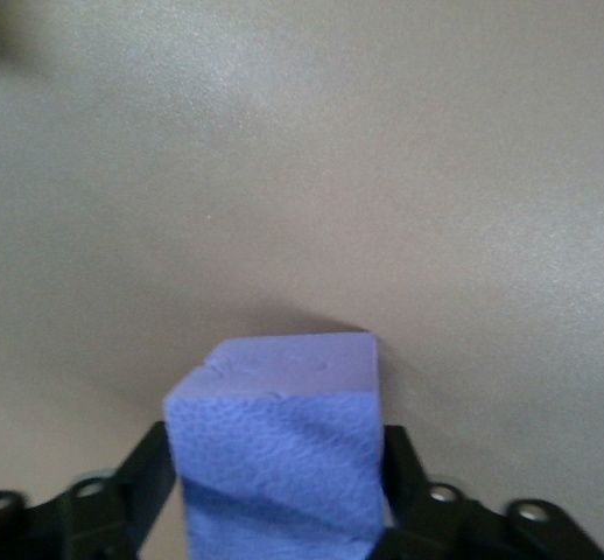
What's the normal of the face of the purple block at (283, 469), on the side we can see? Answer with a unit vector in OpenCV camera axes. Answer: [-0.06, 0.18, -0.98]
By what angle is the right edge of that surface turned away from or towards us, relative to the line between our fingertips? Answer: towards by 3°
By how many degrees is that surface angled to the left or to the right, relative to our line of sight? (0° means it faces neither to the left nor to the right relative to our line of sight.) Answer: left by 7°
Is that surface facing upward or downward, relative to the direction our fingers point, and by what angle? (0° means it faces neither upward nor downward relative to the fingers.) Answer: down by 6°
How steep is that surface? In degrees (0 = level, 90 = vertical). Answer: 4°
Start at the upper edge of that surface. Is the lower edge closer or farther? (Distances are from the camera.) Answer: farther
